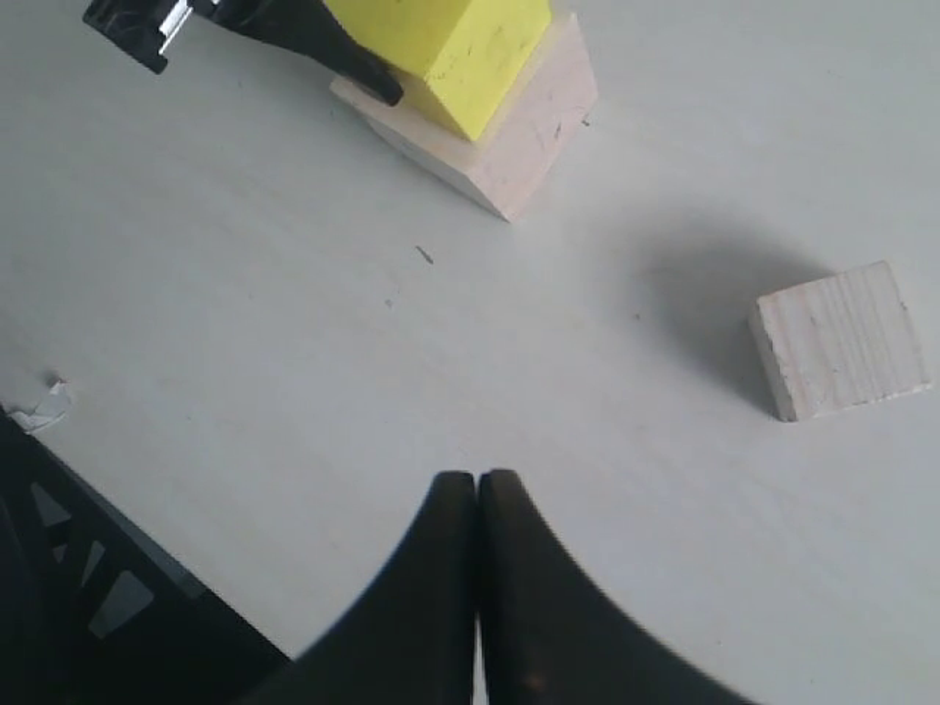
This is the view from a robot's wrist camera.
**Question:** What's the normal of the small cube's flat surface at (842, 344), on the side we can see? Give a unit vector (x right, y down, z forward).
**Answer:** x=-0.31, y=-0.11, z=-0.94

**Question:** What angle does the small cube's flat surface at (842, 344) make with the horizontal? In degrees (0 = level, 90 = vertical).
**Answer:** 1 degree

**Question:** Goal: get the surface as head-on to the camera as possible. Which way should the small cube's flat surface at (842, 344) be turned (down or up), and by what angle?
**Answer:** turn it 7 degrees down

